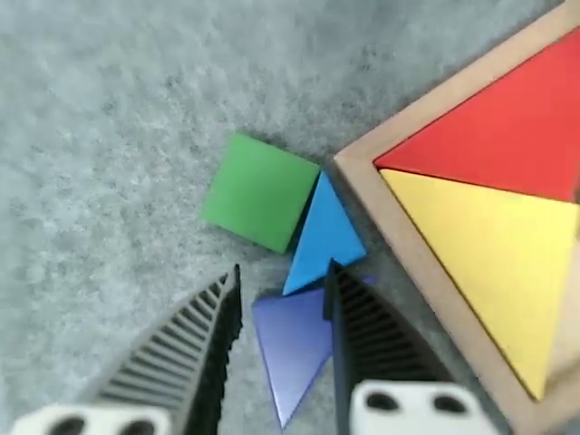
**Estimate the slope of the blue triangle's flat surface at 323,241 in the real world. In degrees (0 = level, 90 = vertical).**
1 degree

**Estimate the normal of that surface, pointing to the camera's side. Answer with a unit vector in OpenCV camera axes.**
x=-0.10, y=-0.02, z=-0.99

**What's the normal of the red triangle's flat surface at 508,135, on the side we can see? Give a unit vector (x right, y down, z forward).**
x=-0.12, y=-0.02, z=-0.99

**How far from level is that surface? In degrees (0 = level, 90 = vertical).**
1 degree

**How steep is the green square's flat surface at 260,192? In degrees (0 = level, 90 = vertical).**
2 degrees

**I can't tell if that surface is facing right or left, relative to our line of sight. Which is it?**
Left

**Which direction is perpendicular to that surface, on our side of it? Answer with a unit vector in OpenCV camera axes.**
x=-0.10, y=0.00, z=-1.00

